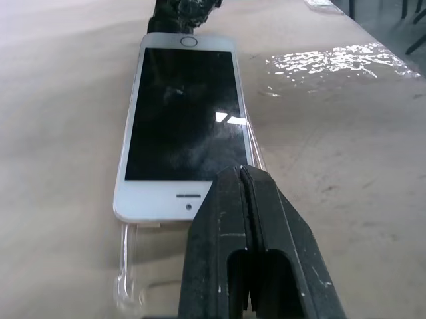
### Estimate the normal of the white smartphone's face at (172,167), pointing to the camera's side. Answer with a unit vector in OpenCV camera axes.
(0.04, -0.57, -0.82)

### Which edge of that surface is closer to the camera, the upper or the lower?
Lower.

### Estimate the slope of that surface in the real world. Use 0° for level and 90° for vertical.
8°.

